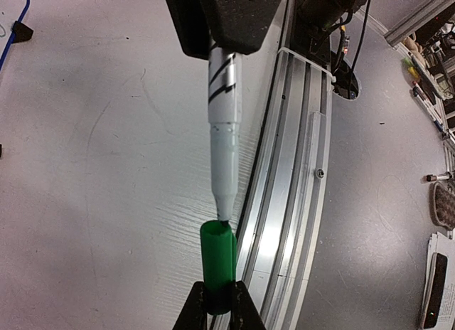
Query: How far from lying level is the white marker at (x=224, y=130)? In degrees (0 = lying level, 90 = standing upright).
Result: 26°
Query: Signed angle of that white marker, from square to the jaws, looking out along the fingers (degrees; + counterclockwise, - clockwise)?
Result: 0
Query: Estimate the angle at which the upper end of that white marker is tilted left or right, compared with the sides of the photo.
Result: 0°
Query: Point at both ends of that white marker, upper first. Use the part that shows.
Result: (x=224, y=40) and (x=224, y=220)
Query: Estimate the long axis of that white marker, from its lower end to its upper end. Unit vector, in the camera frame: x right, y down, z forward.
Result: (0.01, -0.98, -0.20)
